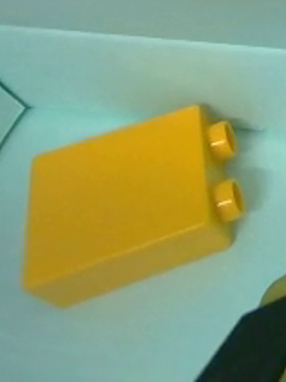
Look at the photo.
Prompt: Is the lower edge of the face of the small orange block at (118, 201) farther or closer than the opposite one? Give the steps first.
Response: Normal (right, down, forward): (-0.40, -0.37, -0.84)
Result: closer

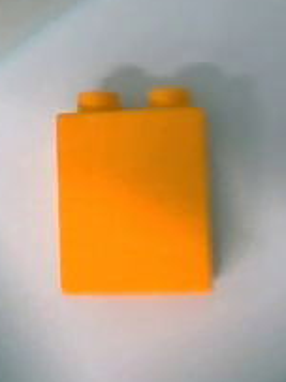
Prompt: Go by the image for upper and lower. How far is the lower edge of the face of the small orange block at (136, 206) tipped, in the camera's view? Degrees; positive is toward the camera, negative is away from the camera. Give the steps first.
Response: Normal (right, down, forward): (-0.10, 0.07, -0.99)
Result: -5

